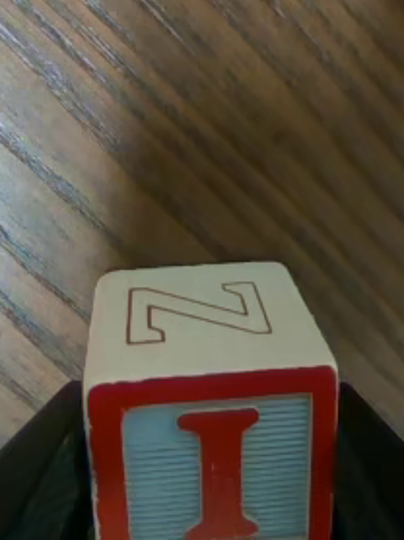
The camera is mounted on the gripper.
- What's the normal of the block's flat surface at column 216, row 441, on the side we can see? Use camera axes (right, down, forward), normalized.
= x=0.09, y=0.38, z=-0.92
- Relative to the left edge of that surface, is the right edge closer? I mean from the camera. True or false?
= false
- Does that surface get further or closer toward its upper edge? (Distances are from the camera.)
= closer
